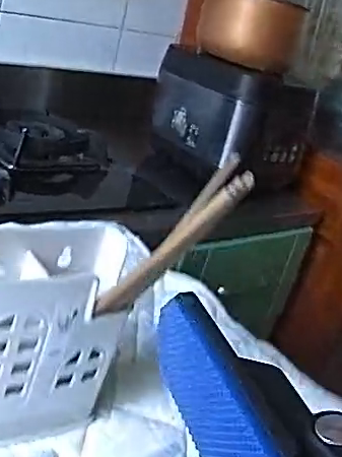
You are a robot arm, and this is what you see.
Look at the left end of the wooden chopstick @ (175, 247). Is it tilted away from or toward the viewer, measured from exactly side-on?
Away from the viewer
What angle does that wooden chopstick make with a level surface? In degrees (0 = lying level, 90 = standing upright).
62 deg
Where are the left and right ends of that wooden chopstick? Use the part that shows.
(96, 316) and (251, 174)
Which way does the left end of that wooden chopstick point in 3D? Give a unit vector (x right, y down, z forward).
(-0.63, 0.59, 0.49)
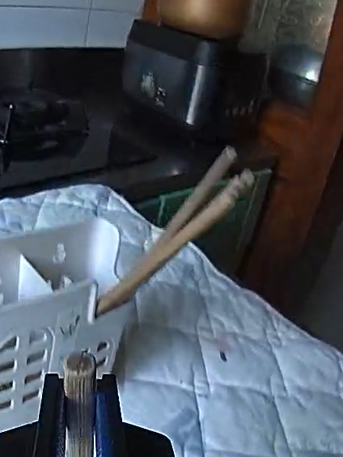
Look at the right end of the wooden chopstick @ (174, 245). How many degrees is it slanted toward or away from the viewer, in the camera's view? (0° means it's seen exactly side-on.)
35 deg toward the viewer
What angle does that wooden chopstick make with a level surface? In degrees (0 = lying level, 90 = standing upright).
61 deg
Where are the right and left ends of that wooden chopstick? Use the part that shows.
(253, 175) and (94, 313)
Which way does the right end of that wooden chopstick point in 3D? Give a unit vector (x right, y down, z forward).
(0.63, -0.56, -0.54)
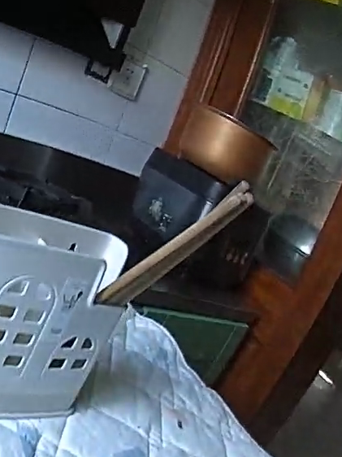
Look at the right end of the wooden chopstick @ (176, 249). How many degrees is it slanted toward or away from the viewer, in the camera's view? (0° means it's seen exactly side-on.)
25 deg toward the viewer
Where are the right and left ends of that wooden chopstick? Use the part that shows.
(252, 190) and (99, 308)
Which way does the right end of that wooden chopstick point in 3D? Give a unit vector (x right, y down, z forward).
(0.72, -0.58, -0.39)
